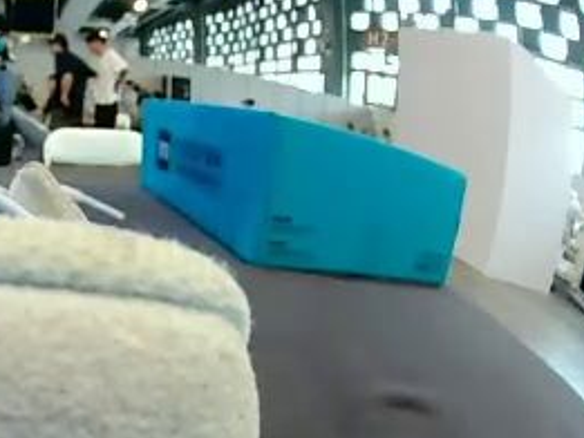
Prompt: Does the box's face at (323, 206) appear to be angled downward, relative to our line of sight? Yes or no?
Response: Yes

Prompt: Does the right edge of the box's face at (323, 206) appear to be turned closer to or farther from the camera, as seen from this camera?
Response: Farther

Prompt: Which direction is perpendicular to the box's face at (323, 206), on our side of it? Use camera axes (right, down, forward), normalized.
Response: (0.52, 0.28, -0.81)

